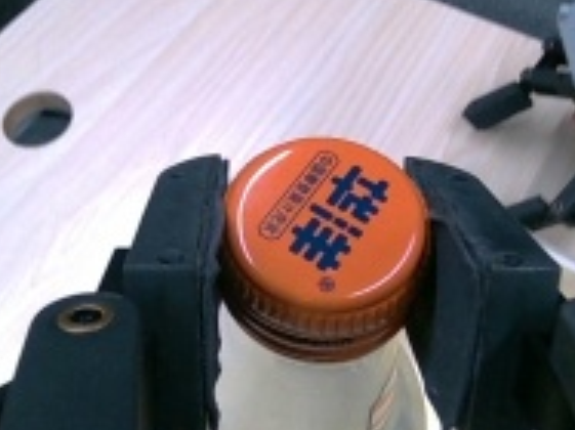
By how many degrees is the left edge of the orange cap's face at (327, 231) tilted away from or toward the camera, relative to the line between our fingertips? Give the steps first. Normal (right, down, forward): [0.02, -0.58, -0.81]
Line between the fingertips: [1.00, 0.00, 0.04]
Result: 1° away
